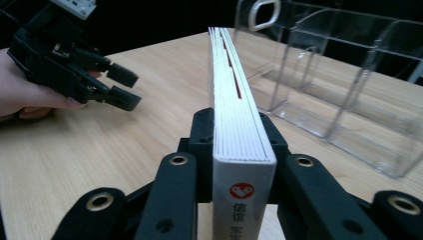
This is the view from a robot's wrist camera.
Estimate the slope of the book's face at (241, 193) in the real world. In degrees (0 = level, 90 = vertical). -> 83°
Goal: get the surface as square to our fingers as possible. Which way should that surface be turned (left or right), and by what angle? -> 0°
